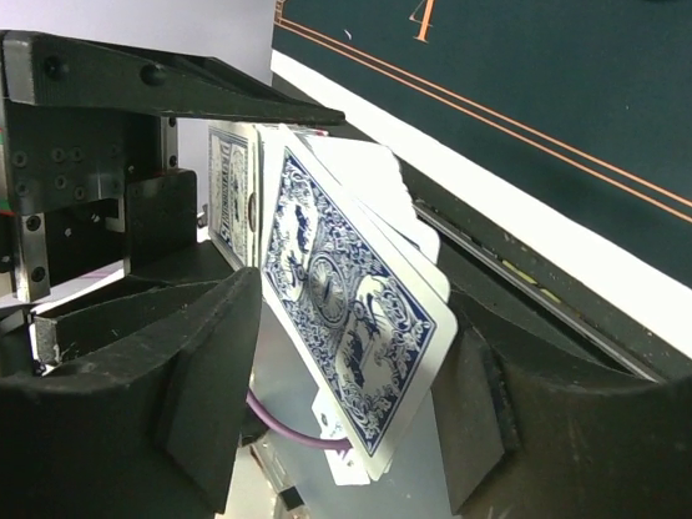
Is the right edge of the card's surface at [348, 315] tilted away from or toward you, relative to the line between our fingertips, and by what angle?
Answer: Toward me by 57°.
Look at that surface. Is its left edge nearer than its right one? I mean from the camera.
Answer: No.
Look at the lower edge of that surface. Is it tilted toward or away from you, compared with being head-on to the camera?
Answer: Away from me.
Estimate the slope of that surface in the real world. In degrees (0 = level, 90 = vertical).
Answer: 1°.
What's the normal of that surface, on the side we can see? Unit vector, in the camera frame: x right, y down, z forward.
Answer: (-0.84, 0.15, -0.52)
